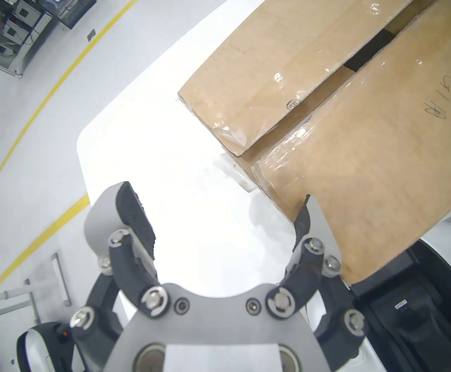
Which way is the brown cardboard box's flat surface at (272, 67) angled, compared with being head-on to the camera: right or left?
left
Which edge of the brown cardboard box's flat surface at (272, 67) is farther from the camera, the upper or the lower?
upper
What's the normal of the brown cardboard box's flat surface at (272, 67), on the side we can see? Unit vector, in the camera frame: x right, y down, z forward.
[-0.34, -0.12, -0.93]
